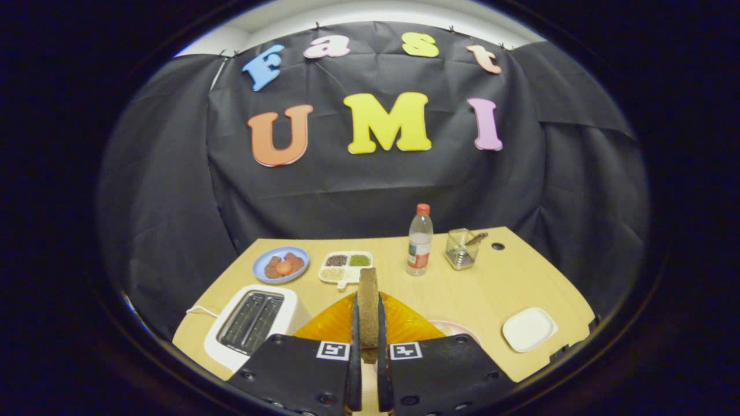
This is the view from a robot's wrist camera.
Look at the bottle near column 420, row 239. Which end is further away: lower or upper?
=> The lower end
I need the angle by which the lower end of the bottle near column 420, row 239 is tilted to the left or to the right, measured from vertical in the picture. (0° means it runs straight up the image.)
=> 5° to the left
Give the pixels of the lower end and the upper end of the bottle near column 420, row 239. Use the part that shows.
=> column 416, row 275 and column 423, row 203
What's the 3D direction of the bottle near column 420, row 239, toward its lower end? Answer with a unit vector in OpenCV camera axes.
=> (0.02, 0.98, 0.22)
